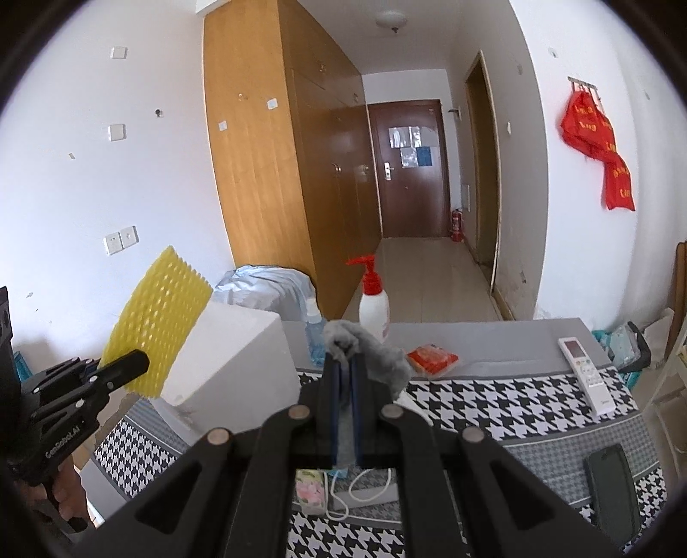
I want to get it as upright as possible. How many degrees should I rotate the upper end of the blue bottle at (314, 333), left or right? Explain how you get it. Ends: upper (312, 298); lower (318, 368)
Axis, lower to upper (right, down, forward): (-0.02, -0.95, -0.30)
Up: (-0.13, -0.91, -0.39)
Result: Turn it 8° left
